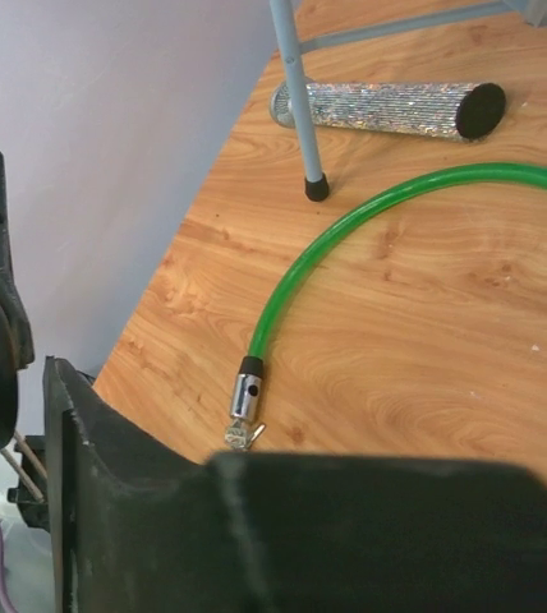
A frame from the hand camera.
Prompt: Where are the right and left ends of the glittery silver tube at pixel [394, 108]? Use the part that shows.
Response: [503, 114] and [303, 101]

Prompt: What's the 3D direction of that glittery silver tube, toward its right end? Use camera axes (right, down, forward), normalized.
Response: (0.55, 0.38, -0.74)

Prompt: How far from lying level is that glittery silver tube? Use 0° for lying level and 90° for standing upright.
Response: 4°

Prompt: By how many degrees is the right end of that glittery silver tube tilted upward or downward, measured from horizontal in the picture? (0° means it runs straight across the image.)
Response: Downward by 4°

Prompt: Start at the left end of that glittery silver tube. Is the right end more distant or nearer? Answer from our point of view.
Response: Nearer

